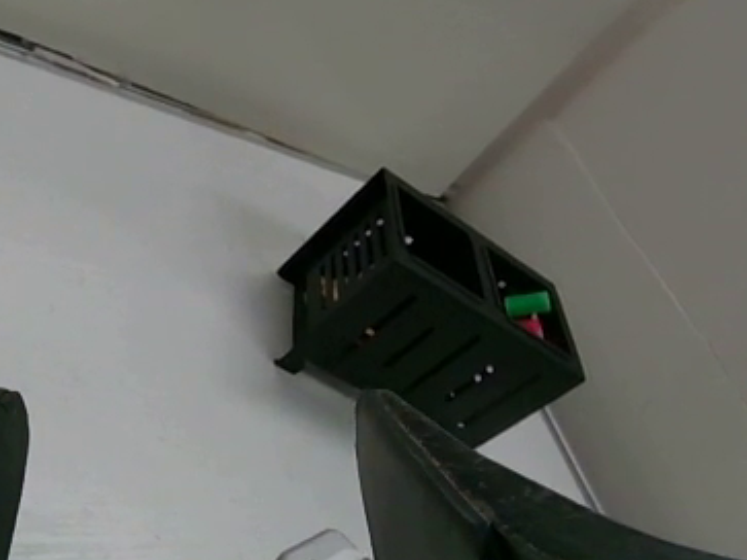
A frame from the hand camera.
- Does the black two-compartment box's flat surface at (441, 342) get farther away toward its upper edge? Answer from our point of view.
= No.
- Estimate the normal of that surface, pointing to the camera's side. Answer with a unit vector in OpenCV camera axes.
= x=0.03, y=0.67, z=-0.74
